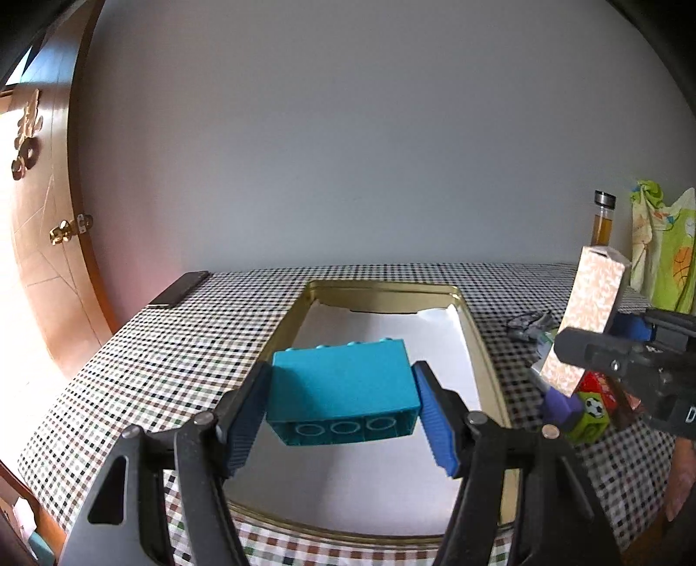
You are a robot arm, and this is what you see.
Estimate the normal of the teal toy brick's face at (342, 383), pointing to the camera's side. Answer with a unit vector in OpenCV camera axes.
x=-0.09, y=-0.78, z=-0.62

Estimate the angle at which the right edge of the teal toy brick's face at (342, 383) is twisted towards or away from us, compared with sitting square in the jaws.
Towards by 7 degrees

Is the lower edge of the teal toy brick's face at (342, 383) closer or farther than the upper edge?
Closer

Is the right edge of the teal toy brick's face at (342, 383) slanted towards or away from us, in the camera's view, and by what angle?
Towards by 7 degrees

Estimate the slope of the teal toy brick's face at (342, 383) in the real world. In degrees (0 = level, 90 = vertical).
15 degrees

